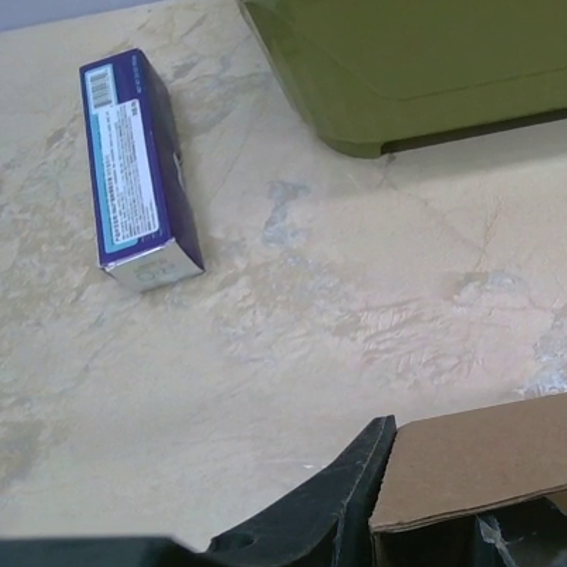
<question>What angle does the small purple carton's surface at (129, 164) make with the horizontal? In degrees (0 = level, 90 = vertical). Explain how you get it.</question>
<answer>Normal (right, down, forward): x=-0.35, y=-0.45, z=-0.82
Up: x=-0.33, y=-0.48, z=-0.82
Result: 2°.</answer>
